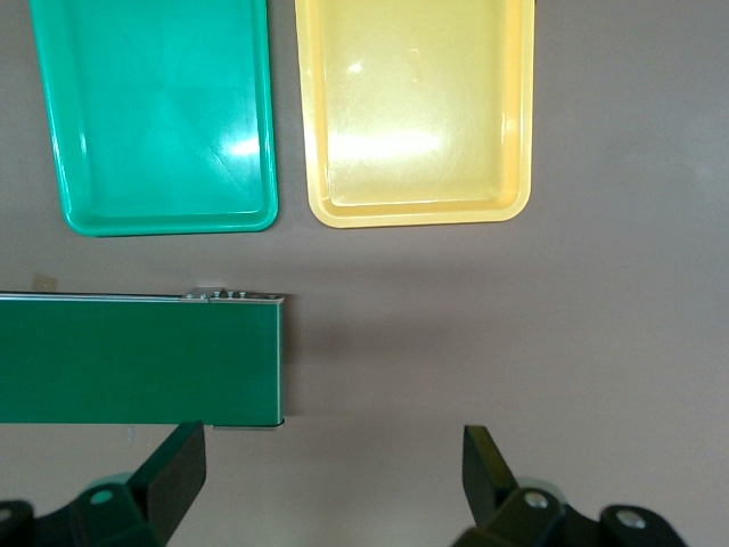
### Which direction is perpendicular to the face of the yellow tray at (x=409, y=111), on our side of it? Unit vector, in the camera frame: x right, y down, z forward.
[0.03, 0.19, -0.98]

